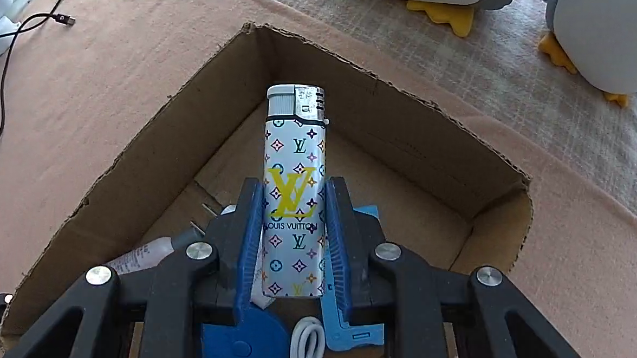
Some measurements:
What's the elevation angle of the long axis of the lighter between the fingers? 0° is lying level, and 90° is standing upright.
11°
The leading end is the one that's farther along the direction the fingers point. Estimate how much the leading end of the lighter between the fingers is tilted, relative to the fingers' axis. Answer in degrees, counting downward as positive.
-58
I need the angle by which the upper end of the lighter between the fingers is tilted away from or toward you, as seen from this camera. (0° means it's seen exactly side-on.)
away by 2°
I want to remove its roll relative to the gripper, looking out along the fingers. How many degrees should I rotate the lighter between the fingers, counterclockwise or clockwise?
turn it CCW by 1°
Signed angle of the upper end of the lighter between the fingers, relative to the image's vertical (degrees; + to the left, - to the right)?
-1
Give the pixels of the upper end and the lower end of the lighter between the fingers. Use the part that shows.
297,84 and 293,297
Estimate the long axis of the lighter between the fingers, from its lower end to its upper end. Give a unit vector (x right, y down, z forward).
x=0.01, y=-1.00, z=0.07
